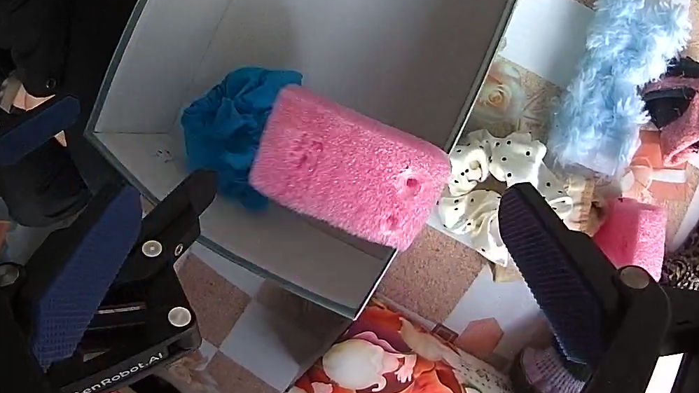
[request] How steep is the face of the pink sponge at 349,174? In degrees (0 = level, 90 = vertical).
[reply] 10 deg
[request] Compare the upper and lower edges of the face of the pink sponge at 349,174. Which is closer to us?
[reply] The upper edge
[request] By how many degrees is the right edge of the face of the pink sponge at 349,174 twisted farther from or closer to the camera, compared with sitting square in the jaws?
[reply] Closer to the camera by 8 deg
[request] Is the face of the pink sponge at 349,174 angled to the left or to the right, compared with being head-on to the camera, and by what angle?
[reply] To the left by 4 deg
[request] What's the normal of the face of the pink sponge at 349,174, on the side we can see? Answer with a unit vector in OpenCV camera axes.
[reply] x=-0.07, y=0.26, z=-0.96
